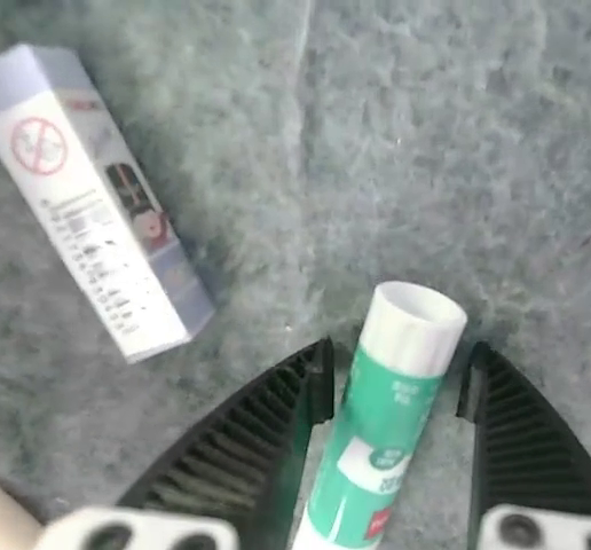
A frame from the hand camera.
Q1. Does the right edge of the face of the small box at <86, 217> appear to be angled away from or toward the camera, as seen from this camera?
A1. Toward.

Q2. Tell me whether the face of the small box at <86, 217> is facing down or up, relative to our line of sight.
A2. Down.

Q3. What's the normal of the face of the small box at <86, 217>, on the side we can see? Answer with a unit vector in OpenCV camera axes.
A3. x=-0.13, y=0.26, z=-0.96

